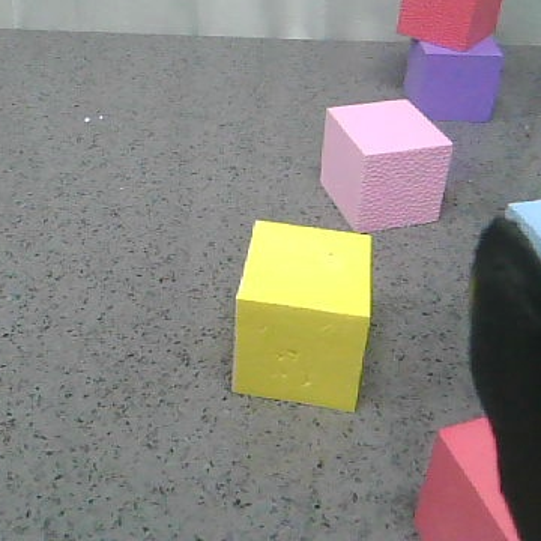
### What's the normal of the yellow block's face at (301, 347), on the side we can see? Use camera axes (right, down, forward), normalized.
x=-0.14, y=0.64, z=-0.76

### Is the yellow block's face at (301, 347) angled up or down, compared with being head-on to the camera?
Down.

